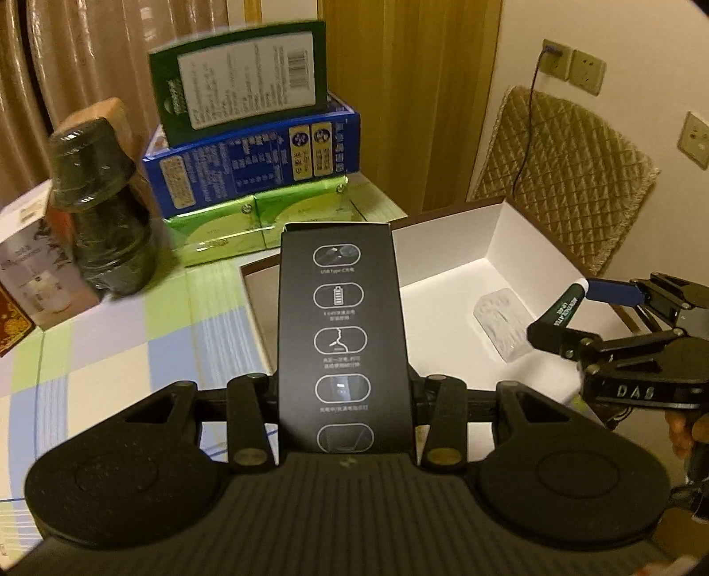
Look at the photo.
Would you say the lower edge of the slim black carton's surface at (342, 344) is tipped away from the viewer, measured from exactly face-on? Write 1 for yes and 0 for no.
0
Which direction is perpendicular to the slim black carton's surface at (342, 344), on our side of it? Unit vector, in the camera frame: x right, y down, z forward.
(0.01, -0.41, -0.91)
